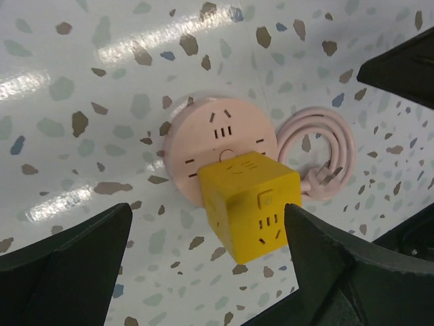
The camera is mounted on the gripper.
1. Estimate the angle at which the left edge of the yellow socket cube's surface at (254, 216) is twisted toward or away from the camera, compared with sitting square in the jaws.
Toward the camera by 20°.
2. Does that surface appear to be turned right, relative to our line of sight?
Yes.
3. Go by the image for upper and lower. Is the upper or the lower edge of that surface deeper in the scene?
The lower edge.
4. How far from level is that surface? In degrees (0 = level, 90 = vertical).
1°.
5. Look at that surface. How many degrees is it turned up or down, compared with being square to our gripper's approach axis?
Up by 31°.
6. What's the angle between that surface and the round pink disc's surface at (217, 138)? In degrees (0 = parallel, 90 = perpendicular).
2°.
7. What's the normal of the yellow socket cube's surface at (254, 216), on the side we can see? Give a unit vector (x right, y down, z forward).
x=0.34, y=0.27, z=-0.90
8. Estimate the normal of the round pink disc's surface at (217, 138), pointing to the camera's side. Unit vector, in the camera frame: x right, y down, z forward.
x=0.34, y=0.25, z=-0.91
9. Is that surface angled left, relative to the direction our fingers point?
No.
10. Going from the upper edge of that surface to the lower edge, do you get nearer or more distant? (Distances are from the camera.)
More distant.
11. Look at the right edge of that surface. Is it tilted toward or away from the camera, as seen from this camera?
Away from the camera.
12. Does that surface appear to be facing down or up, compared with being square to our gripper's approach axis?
Up.
